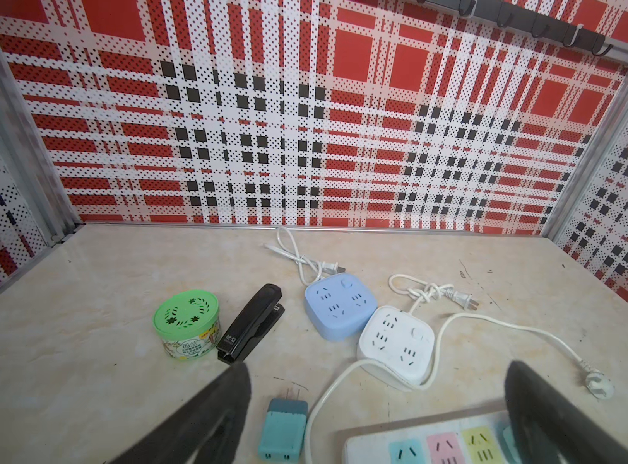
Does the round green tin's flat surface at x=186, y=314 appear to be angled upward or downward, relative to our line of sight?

Up.

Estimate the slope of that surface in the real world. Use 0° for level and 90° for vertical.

3 degrees.

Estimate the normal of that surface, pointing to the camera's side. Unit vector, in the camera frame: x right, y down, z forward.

[0.04, -0.81, -0.58]

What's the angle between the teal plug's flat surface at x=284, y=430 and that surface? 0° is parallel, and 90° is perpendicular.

2 degrees.

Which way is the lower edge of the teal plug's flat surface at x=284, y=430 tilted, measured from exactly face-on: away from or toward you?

Toward.

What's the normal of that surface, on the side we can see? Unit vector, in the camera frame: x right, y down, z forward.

[0.02, -0.79, -0.61]

